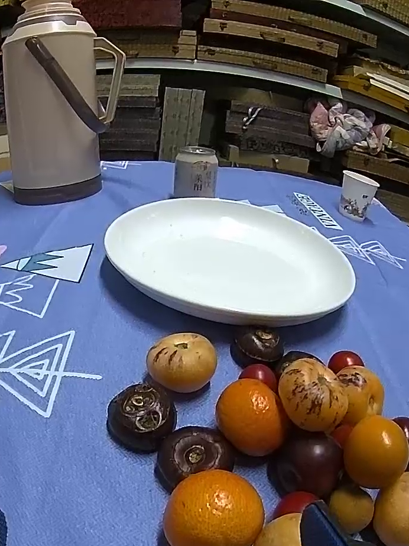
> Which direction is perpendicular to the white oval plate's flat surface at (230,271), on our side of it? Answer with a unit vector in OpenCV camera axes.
(0.12, -0.86, -0.50)
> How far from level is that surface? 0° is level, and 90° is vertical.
2°
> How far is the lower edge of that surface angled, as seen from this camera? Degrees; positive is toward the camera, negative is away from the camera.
61
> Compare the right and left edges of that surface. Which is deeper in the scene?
right
